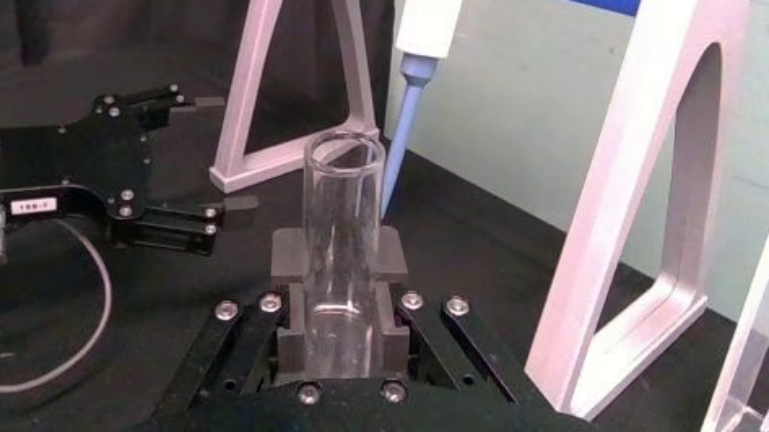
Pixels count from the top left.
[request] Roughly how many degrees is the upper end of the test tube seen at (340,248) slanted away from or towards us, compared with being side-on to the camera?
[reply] Towards us by 31°.
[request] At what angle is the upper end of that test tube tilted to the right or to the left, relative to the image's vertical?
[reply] To the right by 1°.
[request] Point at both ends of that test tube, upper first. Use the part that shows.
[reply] (341,130) and (338,379)
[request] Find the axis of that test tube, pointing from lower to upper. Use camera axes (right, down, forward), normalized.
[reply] (0.04, -0.89, -0.45)
